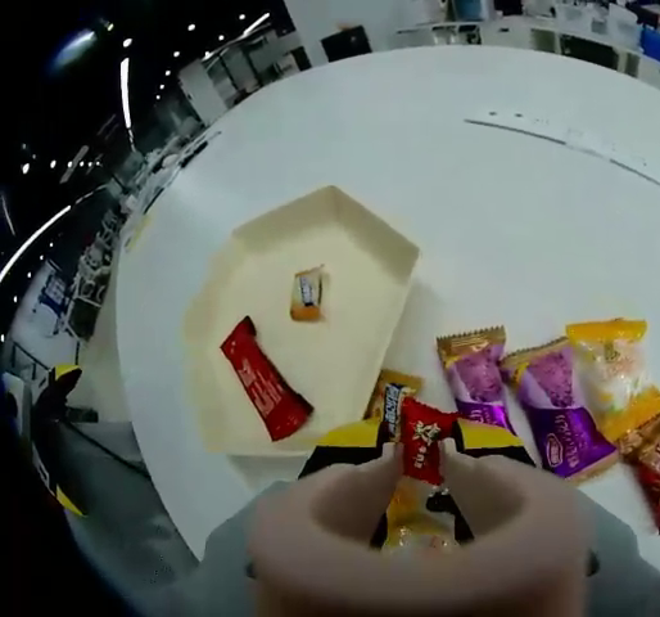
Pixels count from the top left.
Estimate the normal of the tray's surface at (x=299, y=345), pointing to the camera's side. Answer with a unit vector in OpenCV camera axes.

[-0.46, -0.43, -0.77]

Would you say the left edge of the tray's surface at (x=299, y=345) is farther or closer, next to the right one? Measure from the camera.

farther

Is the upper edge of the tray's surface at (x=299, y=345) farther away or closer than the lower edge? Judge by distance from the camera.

farther away

